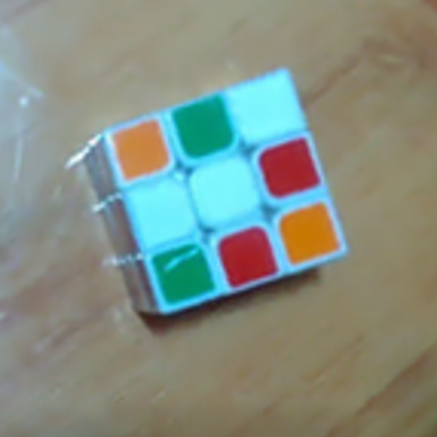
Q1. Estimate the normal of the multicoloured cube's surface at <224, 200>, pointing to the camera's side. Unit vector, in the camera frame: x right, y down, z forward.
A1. (0.19, -0.03, -0.98)

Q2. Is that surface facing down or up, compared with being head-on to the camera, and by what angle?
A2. Up by 2 degrees.

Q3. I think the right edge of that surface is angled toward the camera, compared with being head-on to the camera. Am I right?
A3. No.

